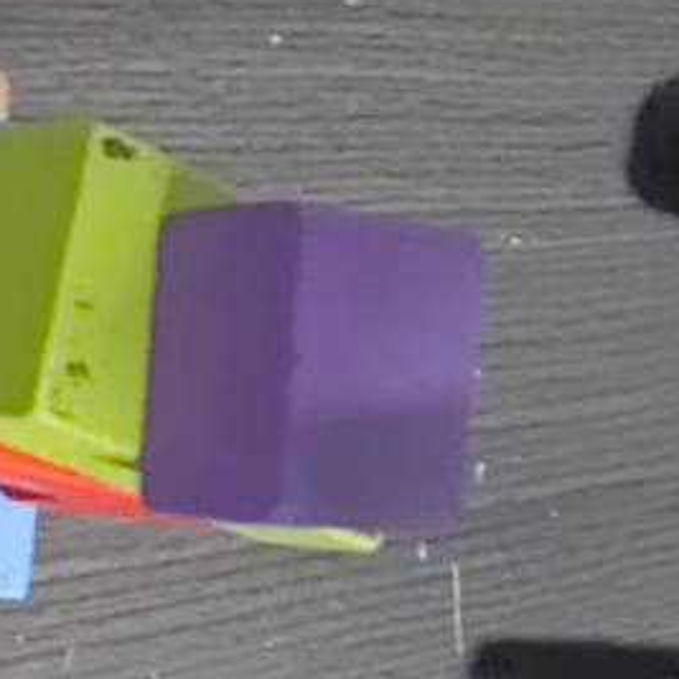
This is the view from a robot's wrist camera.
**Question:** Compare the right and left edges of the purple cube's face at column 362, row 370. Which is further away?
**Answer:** right

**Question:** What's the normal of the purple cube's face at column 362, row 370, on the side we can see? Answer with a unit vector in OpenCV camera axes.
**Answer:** x=0.84, y=0.01, z=-0.53

